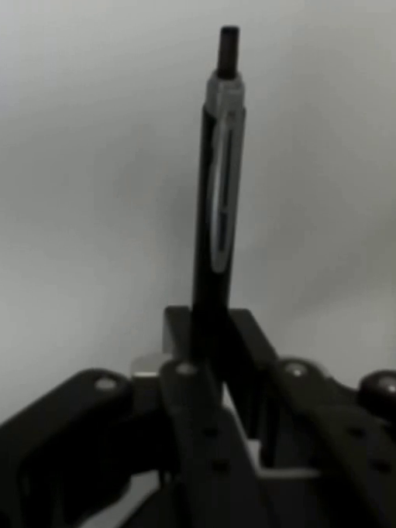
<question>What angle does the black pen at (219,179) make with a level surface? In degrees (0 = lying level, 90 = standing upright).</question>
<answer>2 deg</answer>
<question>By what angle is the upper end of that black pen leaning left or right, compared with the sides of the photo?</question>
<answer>4 deg right</answer>
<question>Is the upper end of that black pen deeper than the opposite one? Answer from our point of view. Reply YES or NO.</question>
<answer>NO</answer>
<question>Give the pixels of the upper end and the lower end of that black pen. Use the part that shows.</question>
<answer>(228,26) and (210,318)</answer>
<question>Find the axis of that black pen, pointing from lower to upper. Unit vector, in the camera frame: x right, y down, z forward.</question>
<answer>(0.04, -0.93, -0.36)</answer>
